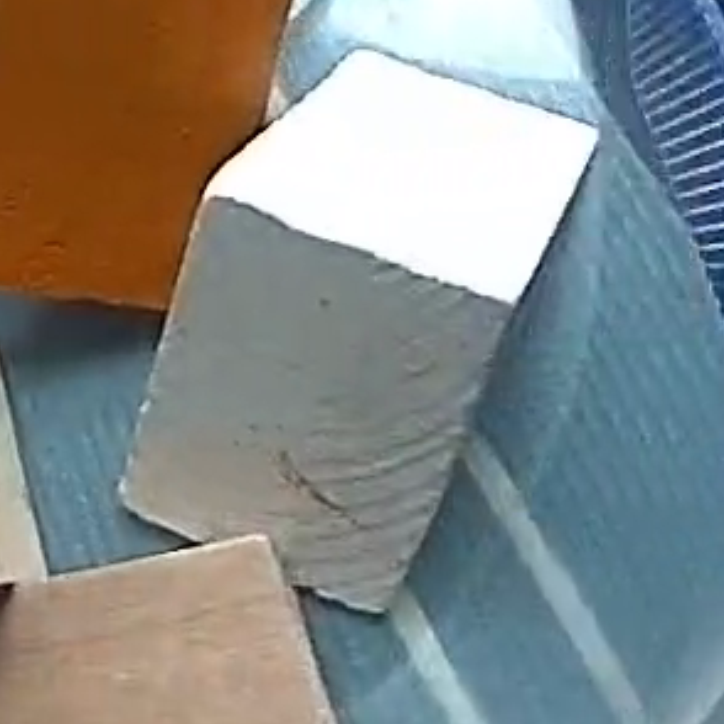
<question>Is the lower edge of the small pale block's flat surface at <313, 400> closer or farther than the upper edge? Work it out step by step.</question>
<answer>Normal (right, down, forward): [-0.23, 0.48, -0.85]
Result: farther</answer>
